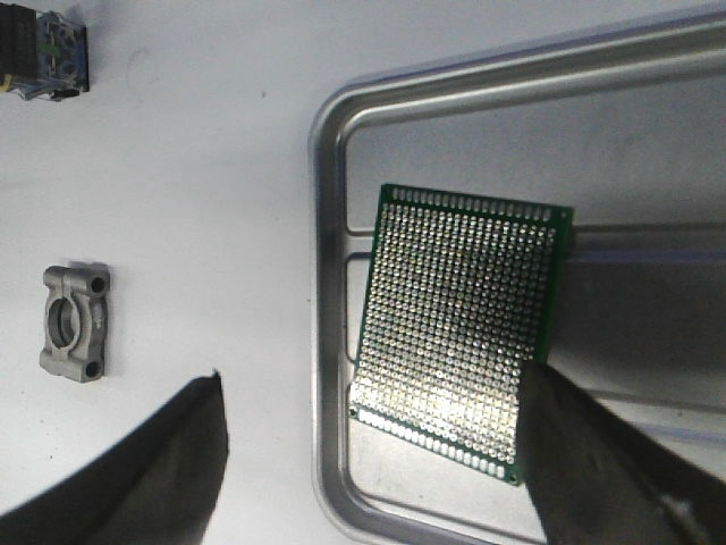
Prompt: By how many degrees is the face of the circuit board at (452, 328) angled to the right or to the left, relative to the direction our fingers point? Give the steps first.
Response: Normal (right, down, forward): [-0.54, 0.04, -0.84]
Fingers: [0.00, -0.37, 0.93]
Result: To the left by 34°.

